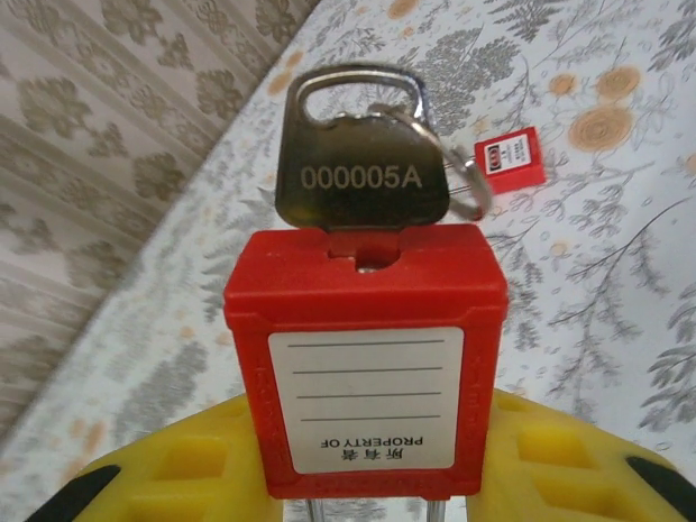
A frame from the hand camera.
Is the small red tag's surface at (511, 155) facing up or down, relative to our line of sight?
Up.
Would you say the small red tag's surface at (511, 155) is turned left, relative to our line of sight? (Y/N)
Y
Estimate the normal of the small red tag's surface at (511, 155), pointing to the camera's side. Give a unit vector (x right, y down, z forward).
x=-0.53, y=-0.41, z=-0.74
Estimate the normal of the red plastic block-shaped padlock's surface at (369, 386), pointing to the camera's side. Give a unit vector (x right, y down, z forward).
x=-0.03, y=0.47, z=-0.88
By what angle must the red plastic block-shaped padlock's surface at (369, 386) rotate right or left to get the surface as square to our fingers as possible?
0°.
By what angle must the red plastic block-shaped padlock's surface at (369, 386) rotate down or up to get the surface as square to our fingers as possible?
Turn it 1° up.
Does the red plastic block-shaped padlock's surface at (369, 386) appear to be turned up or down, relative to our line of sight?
Down.
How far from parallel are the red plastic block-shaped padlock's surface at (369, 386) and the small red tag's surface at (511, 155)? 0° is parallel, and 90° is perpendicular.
61°.
